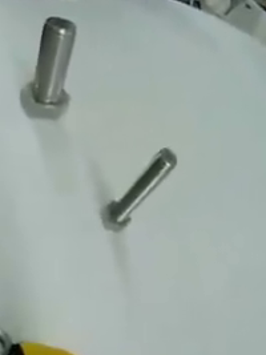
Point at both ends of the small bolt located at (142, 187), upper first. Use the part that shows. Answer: (172, 152) and (110, 221)
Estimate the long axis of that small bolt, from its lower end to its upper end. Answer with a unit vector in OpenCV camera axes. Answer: [0.46, -0.53, -0.71]
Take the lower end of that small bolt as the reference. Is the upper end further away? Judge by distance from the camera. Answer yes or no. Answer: No.
